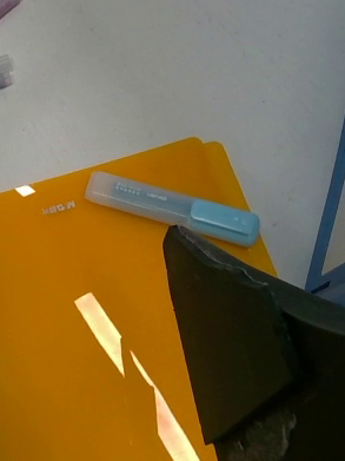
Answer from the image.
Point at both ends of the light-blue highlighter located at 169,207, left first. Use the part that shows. 87,183 and 259,233
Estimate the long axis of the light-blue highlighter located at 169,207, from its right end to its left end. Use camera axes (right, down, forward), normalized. (-0.96, -0.29, 0.04)
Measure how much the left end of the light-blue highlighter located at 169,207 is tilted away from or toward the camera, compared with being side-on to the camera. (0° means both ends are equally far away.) Away from the camera by 3°.
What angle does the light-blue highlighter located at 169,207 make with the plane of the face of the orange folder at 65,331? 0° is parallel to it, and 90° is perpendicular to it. 4°.
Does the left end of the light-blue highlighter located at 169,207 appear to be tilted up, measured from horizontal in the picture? Yes.
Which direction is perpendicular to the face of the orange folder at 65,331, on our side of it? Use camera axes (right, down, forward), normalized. (0.12, -0.31, -0.94)
